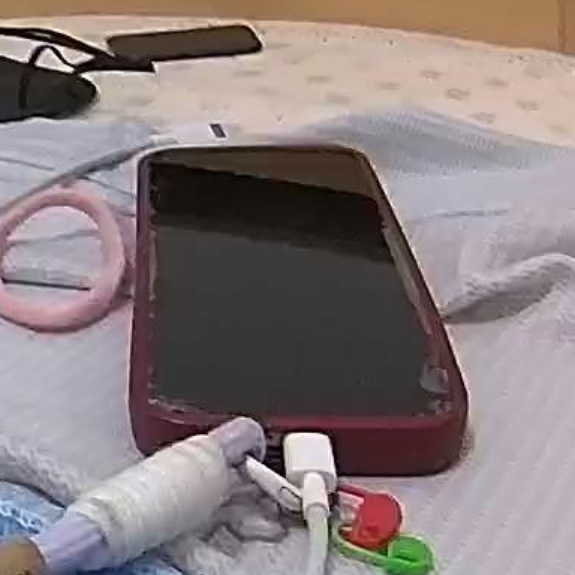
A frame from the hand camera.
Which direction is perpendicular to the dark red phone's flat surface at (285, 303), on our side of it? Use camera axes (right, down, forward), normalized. (0.00, -0.89, -0.45)
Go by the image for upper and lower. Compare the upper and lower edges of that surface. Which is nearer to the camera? The lower edge.
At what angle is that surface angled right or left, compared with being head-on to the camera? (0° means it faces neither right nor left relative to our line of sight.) 1 degree right.
